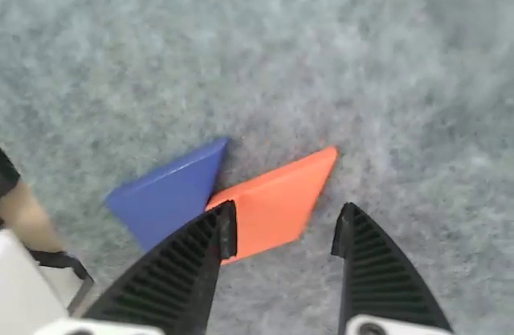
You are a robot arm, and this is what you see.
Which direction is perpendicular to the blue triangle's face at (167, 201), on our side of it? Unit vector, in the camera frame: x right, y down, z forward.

(-0.05, 0.49, -0.87)

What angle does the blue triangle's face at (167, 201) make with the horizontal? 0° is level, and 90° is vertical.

1°.

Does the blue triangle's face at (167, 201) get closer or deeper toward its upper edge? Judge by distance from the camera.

Closer.

